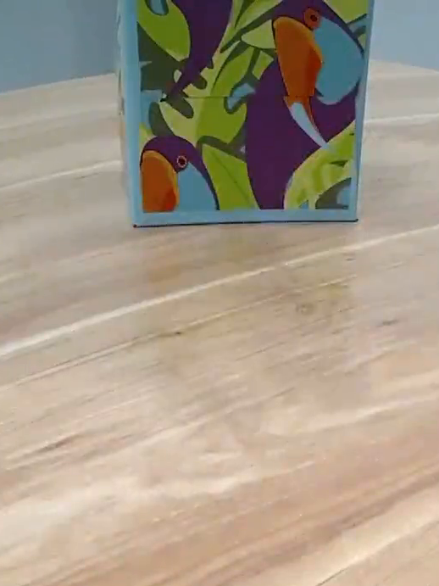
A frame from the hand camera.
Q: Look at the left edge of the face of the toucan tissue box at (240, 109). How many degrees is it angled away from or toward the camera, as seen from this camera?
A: toward the camera by 7°
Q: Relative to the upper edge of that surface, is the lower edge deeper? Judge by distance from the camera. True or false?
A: true
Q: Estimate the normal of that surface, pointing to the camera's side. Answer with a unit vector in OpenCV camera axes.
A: x=0.10, y=0.35, z=-0.93
